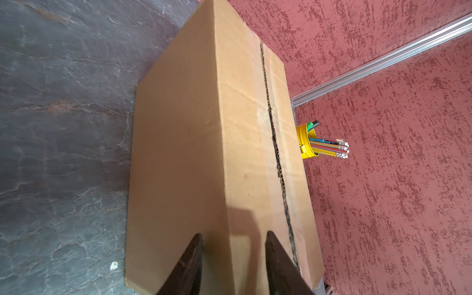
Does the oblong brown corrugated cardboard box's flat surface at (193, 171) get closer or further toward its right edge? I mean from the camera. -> closer
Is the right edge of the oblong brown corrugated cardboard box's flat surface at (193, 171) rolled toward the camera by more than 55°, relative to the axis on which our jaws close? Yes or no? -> no
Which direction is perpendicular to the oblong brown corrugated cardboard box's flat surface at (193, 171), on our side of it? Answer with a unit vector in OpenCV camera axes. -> x=-0.66, y=-0.12, z=-0.74
